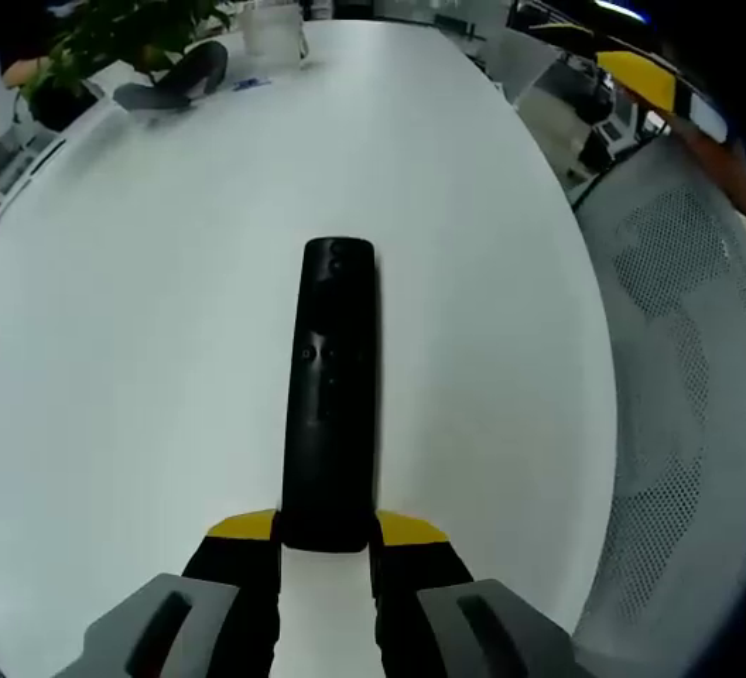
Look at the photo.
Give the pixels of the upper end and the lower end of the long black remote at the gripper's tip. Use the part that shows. (x=340, y=237) and (x=322, y=551)
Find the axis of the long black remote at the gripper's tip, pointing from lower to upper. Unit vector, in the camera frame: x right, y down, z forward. (0.01, -0.94, 0.34)
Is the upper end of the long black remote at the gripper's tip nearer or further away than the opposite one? Further away
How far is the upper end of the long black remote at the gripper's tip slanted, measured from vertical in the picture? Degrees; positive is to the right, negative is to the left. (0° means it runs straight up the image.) 3
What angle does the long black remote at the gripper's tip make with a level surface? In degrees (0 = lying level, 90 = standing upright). 2°
